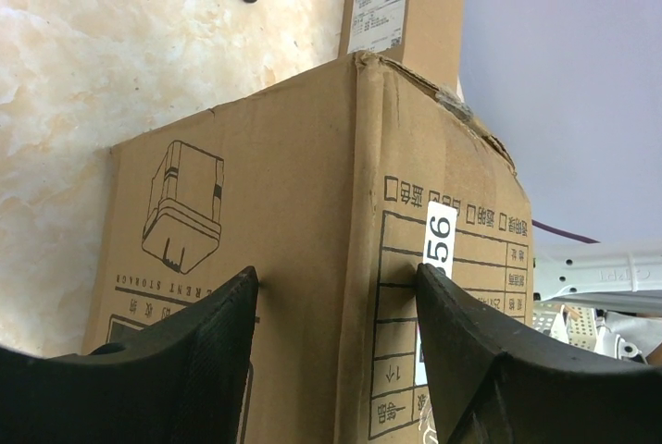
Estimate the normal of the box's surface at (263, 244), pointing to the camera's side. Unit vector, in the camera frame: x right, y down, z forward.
x=-0.64, y=-0.12, z=-0.76
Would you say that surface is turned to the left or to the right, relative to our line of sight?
left
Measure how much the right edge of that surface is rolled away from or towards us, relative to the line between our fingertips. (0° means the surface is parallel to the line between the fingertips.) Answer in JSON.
{"direction": "towards", "degrees": 39}
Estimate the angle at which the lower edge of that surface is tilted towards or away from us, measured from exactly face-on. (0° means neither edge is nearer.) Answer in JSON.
{"direction": "towards", "degrees": 7}
